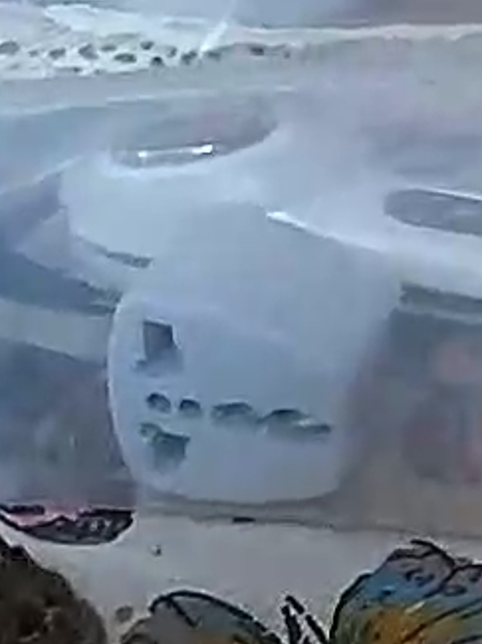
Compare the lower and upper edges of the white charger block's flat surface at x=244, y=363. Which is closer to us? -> Upper.
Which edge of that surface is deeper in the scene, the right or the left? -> Left.
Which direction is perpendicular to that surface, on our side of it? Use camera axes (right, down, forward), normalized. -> x=-0.34, y=0.57, z=-0.75
